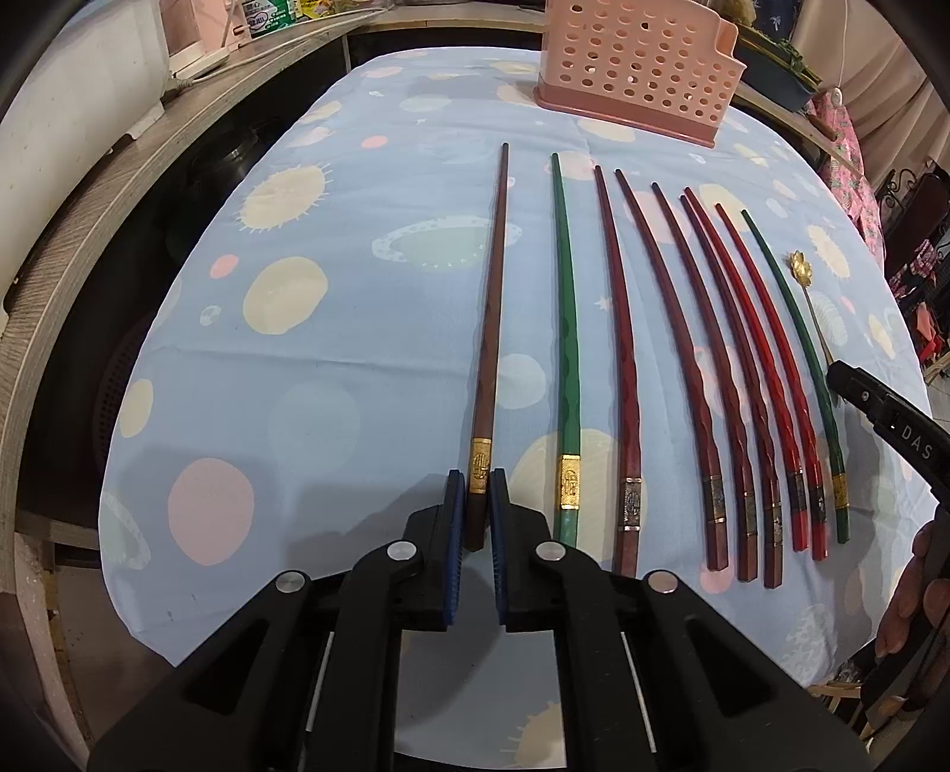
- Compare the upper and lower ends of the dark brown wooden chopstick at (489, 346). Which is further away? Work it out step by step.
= Ends: lower (471, 550); upper (505, 143)
Axis, upper to lower (right, down, forward): [-0.09, 0.91, -0.39]
Result: upper
